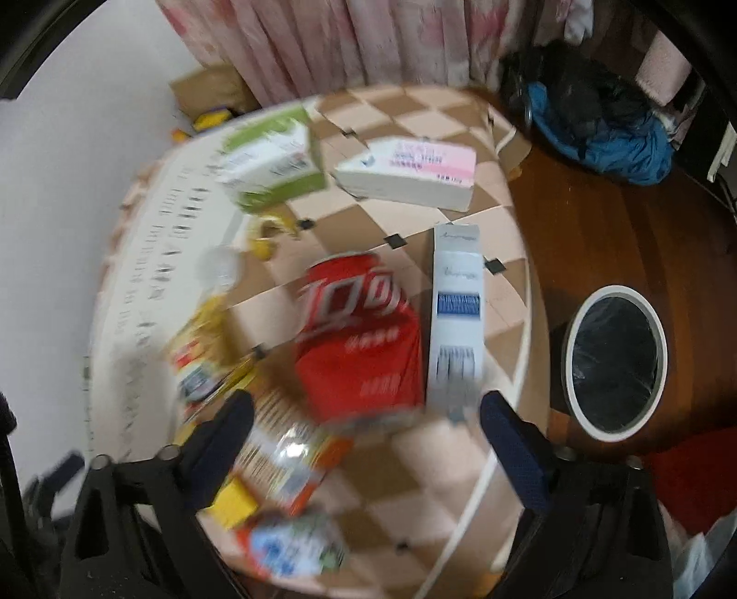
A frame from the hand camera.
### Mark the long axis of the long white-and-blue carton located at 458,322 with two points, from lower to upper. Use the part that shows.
450,420 and 457,223

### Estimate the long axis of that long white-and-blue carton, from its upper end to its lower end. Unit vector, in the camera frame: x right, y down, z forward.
(-0.09, 0.97, -0.23)

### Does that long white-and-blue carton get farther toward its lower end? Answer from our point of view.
nope

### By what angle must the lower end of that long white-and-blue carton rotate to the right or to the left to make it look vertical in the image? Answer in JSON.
{"turn": "right", "degrees": 2}

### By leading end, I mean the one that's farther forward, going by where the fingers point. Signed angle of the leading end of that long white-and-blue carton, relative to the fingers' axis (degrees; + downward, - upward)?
-64

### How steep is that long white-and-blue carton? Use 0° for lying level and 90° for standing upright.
0°

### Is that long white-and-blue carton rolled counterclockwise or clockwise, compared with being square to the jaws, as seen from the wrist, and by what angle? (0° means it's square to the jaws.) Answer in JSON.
{"direction": "CW", "degrees": 6}

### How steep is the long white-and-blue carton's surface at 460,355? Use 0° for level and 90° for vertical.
4°

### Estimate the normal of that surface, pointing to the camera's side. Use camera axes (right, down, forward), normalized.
(-0.12, -0.21, -0.97)

